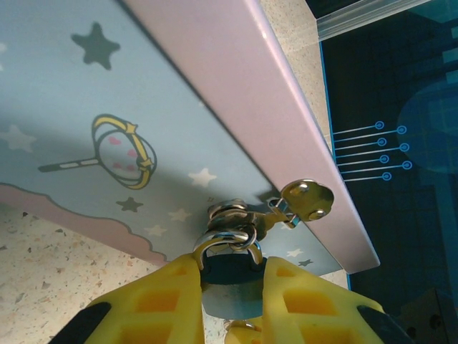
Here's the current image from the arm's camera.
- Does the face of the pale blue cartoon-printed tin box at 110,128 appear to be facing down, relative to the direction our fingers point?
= yes
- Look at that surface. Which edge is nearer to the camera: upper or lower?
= the upper edge
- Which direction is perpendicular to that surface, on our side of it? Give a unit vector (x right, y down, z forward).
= (0.06, 0.71, -0.70)
